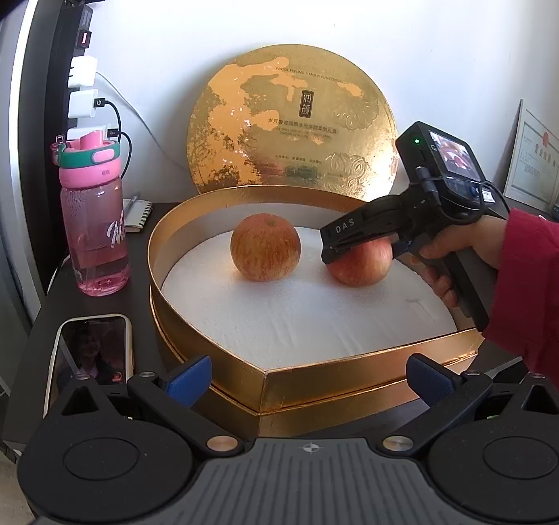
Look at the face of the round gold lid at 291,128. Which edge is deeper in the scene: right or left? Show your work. Normal (right, down, forward): x=0.18, y=0.23, z=-0.96
Result: the right edge
